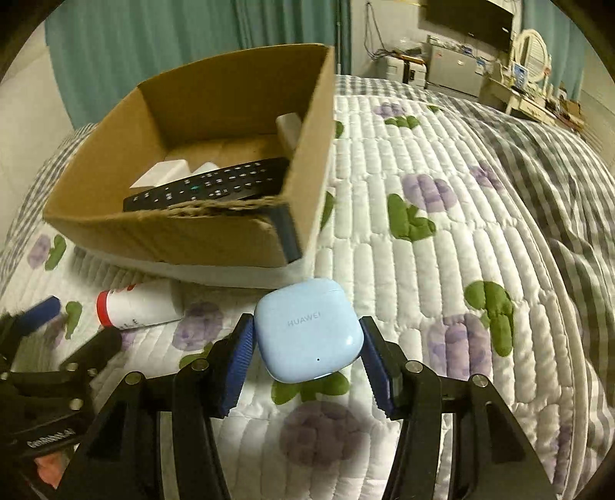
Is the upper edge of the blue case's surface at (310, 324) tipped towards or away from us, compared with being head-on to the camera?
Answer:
Away from us
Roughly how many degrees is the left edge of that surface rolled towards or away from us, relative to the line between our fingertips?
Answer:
4° away from us
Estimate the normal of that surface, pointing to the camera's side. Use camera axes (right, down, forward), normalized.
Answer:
[-0.07, -0.67, -0.74]
